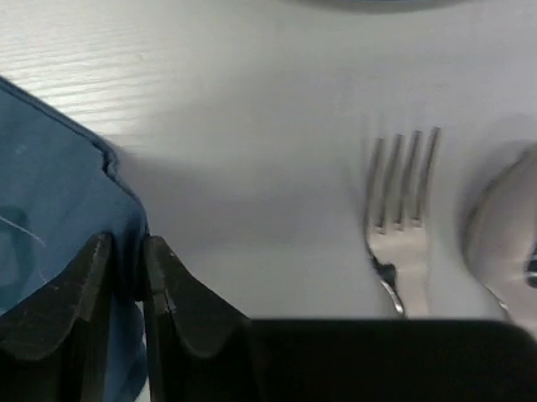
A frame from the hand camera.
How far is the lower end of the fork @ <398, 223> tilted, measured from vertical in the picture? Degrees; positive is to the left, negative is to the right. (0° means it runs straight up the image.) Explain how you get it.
Ends: lower <404, 317>; upper <393, 132>
Result: -3
